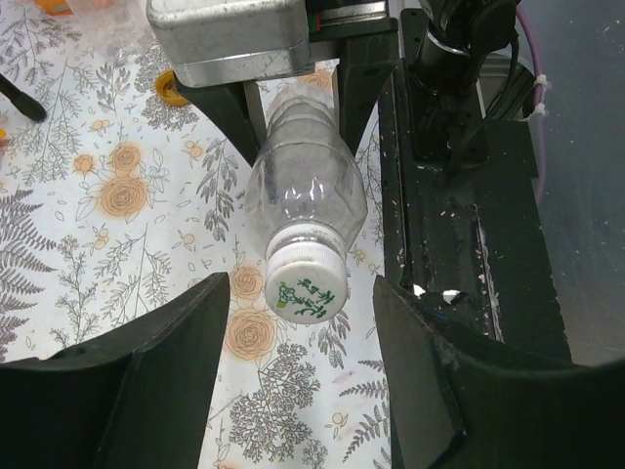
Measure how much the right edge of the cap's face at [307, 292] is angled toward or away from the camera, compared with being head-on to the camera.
1 deg toward.

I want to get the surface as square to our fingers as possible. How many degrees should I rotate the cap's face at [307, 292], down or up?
Turn it 21 deg down.

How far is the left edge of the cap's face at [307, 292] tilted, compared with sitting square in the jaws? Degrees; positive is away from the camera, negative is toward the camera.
1

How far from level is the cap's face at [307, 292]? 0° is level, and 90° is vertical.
51 deg.

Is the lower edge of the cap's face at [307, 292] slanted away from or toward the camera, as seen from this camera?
Away.

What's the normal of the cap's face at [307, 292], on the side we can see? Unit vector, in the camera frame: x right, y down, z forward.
[-0.01, 0.48, -0.88]

